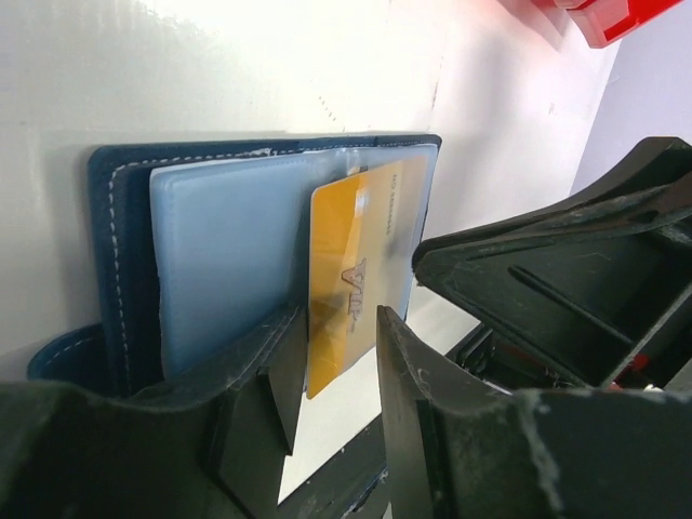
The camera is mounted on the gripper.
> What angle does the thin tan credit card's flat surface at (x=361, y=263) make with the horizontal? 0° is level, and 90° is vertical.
2 deg
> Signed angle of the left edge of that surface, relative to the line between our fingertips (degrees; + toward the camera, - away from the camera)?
56
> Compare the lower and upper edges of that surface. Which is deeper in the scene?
lower
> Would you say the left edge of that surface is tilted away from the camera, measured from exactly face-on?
no
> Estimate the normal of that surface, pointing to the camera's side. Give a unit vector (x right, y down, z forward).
[0.82, 0.31, -0.48]
